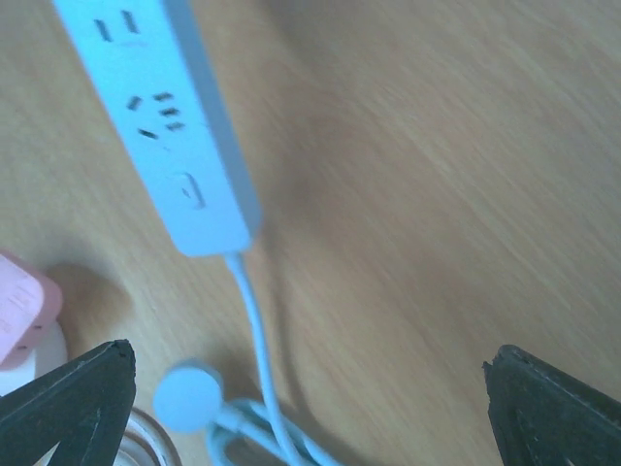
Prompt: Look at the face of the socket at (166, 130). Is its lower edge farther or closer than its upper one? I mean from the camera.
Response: farther

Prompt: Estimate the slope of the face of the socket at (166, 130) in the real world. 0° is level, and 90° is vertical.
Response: 44°

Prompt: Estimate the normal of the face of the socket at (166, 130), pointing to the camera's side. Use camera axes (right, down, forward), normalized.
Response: [-0.04, 0.49, -0.87]

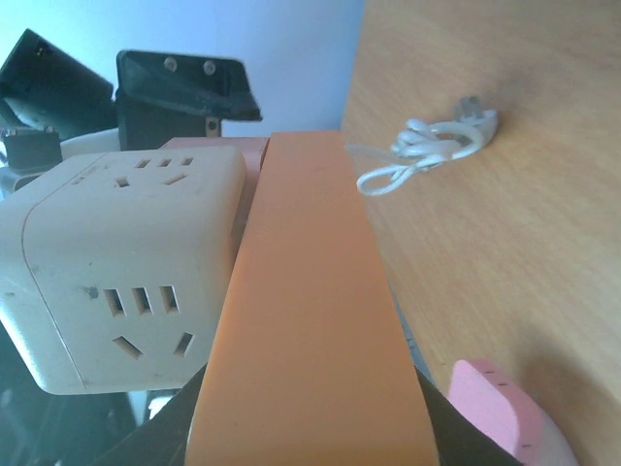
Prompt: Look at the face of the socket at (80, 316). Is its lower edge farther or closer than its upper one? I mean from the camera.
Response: farther

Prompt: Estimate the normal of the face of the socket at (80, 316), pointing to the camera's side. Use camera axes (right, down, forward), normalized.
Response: [0.09, 0.46, -0.89]

